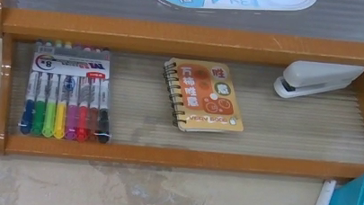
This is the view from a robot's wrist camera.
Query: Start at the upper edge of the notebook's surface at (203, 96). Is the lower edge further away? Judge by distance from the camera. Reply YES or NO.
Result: NO
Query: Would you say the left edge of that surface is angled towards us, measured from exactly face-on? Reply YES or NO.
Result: YES
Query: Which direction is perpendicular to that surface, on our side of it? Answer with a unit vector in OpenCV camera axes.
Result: (0.37, -0.60, -0.71)
